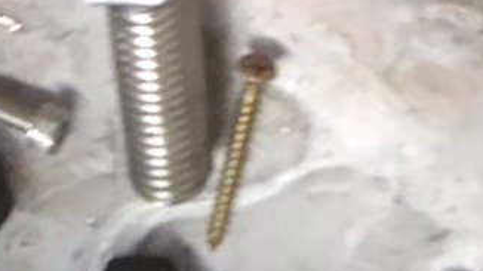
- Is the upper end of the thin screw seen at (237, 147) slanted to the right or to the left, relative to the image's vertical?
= Right.
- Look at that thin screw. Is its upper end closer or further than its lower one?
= Closer.
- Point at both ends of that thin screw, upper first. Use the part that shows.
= (260, 51) and (212, 250)
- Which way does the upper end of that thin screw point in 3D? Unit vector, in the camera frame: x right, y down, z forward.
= x=0.21, y=-0.79, z=-0.58
